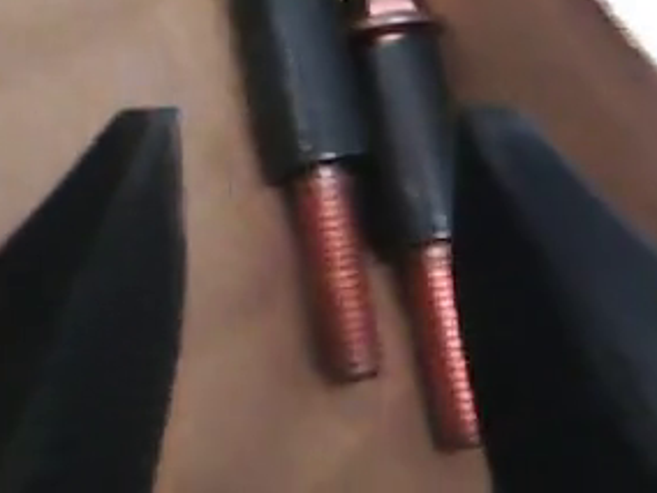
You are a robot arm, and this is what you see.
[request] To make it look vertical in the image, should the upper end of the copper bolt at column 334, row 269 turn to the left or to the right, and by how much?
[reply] turn it 10° to the right
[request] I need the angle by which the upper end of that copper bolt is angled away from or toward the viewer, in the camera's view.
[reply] 1° away from the viewer
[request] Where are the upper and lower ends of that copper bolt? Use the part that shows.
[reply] column 315, row 165 and column 354, row 381
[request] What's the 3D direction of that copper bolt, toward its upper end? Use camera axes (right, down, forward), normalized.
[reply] (-0.18, -0.98, 0.04)
